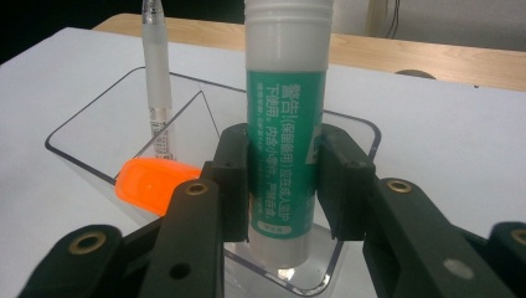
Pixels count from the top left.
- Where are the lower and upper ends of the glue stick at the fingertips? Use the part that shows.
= x=276, y=267 and x=290, y=0
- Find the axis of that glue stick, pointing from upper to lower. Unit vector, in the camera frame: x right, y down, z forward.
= [-0.03, 0.95, 0.30]
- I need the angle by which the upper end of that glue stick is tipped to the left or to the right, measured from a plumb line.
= 11 degrees right
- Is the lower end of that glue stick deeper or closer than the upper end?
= deeper
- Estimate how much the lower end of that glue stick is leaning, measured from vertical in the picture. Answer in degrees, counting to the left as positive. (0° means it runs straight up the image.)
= 3
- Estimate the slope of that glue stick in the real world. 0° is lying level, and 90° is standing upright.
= 57 degrees
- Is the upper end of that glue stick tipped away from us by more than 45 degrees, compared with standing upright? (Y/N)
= N
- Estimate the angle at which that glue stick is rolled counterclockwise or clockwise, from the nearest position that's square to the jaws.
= 1 degree CW
